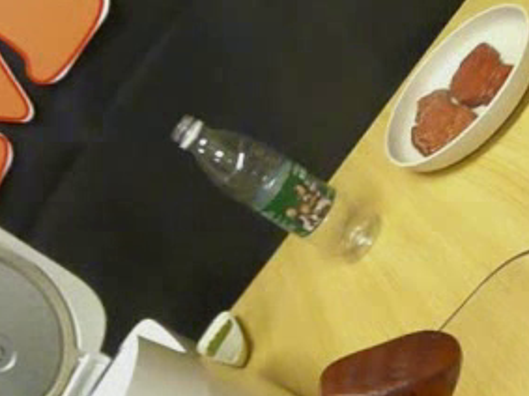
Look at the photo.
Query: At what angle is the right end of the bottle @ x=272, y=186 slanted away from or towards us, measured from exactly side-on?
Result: 11° away.
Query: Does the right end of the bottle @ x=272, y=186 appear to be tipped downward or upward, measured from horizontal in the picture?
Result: Down.
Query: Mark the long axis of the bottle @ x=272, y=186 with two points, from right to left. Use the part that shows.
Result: x=368, y=246 and x=177, y=124
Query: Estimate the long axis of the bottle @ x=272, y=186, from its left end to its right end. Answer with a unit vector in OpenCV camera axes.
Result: [0.80, 0.57, 0.18]
